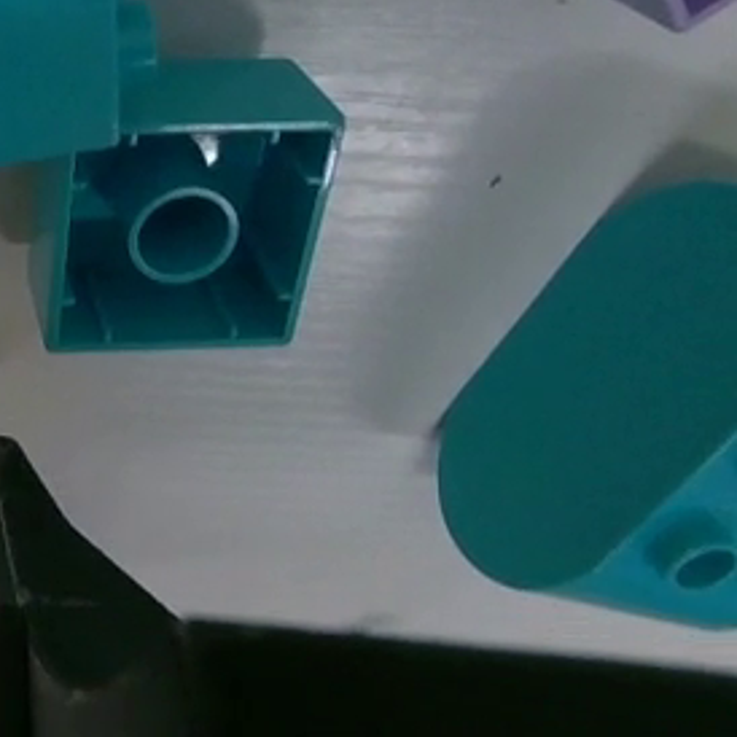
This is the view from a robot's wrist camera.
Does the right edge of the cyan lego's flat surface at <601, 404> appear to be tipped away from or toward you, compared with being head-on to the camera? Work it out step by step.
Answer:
Normal (right, down, forward): (-0.79, -0.23, -0.57)
Result: Toward.
